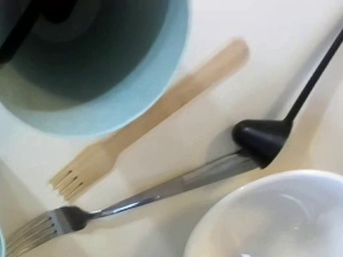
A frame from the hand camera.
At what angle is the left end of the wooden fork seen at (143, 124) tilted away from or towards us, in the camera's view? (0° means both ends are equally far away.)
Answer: away from us by 3 degrees
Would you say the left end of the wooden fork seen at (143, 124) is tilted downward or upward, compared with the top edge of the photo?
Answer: downward
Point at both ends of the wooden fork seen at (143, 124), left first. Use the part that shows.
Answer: (56, 191) and (246, 44)
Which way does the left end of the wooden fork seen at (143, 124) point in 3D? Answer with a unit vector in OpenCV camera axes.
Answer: [-0.79, 0.61, 0.01]
